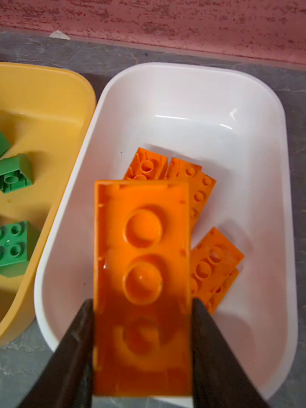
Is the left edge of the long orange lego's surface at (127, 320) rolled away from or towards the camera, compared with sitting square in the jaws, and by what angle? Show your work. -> Normal (right, down, forward): x=0.05, y=-0.07, z=-1.00
Line between the fingertips: x=1.00, y=-0.01, z=0.06
Result: 1° away from the camera
